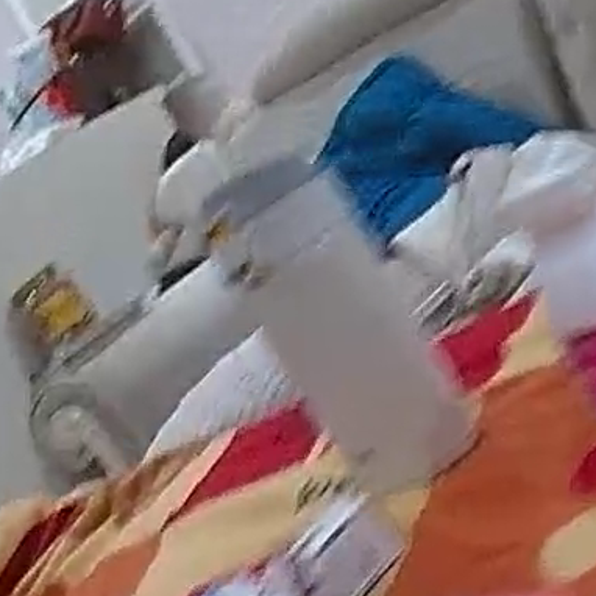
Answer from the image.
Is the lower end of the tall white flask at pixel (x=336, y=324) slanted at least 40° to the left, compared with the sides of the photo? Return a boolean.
False
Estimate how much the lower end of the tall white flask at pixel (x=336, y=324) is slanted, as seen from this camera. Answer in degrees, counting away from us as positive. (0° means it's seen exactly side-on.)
12
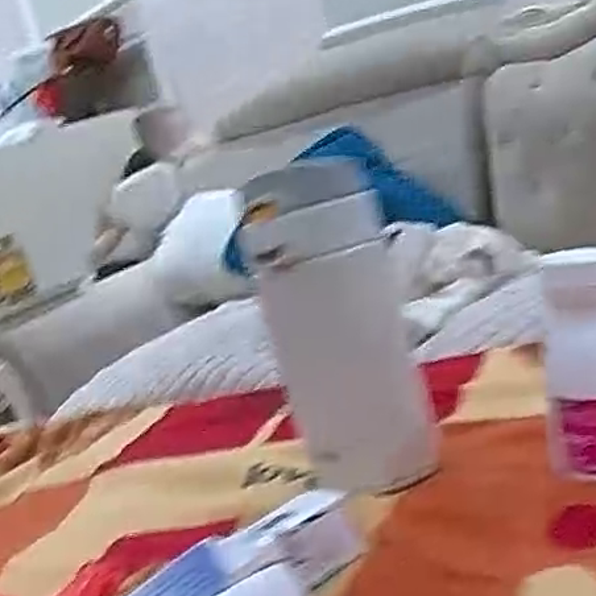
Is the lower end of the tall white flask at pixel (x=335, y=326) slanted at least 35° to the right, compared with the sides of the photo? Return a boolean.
False
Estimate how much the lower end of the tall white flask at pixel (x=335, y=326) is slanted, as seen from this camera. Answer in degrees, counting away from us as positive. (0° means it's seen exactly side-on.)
13
